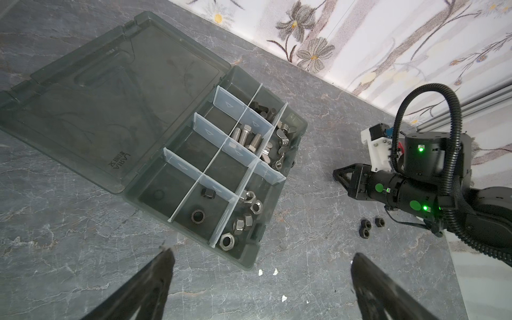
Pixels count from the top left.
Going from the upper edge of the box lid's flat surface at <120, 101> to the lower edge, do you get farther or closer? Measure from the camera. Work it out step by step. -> Normal (right, down, forward): (0.37, -0.33, -0.87)
Result: Closer
